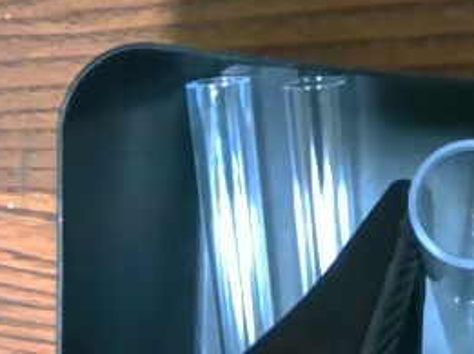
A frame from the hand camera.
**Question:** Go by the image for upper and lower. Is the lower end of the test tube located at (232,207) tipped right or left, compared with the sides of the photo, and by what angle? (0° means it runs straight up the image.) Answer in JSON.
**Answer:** {"direction": "right", "degrees": 5}

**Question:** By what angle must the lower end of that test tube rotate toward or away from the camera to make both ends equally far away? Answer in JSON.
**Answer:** {"turn": "toward", "degrees": 23}

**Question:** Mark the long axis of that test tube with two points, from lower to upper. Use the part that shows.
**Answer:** (245,351) and (221,76)

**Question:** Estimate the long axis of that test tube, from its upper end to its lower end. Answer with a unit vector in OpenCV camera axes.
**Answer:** [0.11, 0.94, 0.33]

